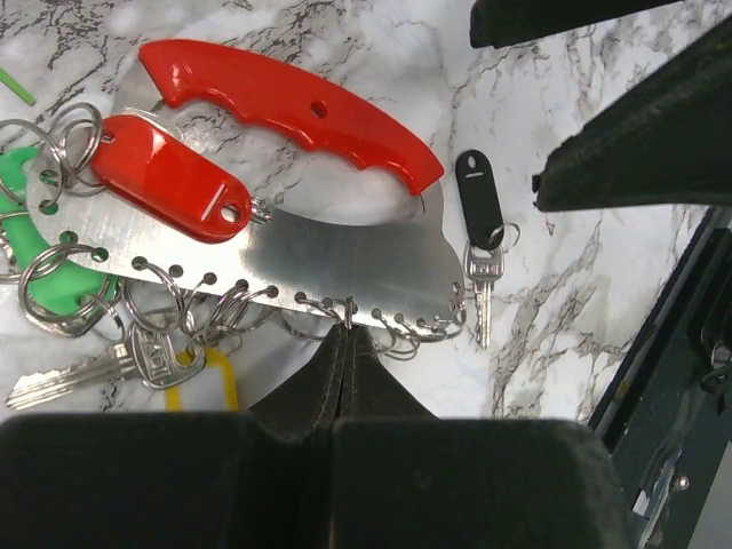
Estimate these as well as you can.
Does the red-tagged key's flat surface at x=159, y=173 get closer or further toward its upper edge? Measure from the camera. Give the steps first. Normal (right, down, forward): x=0.49, y=-0.08, z=-0.87
Result: further
